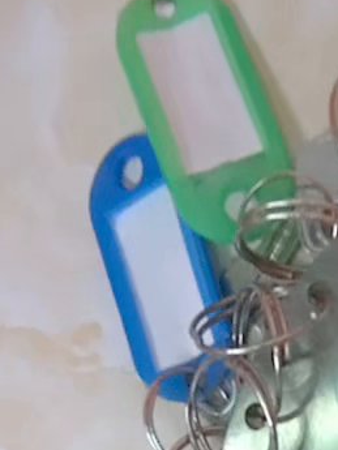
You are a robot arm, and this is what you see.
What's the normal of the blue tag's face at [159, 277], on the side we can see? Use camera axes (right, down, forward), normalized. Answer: x=-0.49, y=-0.21, z=-0.85
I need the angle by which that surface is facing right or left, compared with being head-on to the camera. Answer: 30 degrees left.
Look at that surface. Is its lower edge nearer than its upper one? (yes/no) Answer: Yes.
